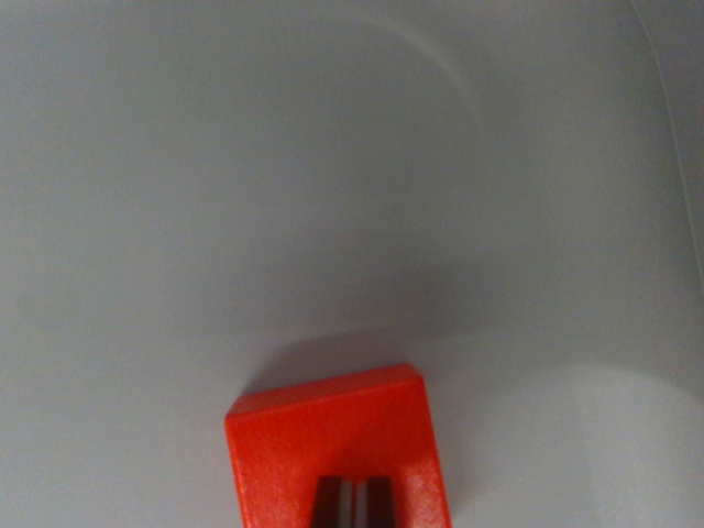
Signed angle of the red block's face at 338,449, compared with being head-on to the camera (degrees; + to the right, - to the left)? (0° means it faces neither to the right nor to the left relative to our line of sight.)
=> 1
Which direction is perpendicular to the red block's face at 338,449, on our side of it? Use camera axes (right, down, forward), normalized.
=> (0.04, 0.00, -1.00)
